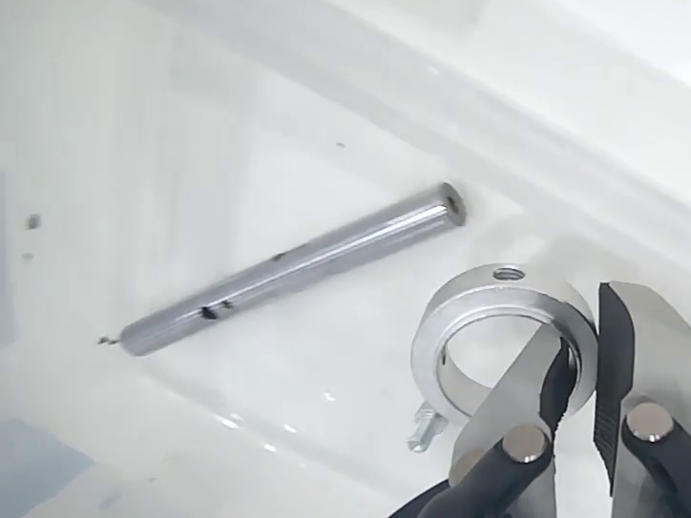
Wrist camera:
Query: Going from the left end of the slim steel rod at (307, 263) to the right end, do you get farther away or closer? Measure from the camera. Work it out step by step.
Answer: Ends: right (461, 196); left (110, 354)
Axis, left to right (right, down, forward): (0.72, -0.35, -0.61)
Result: closer
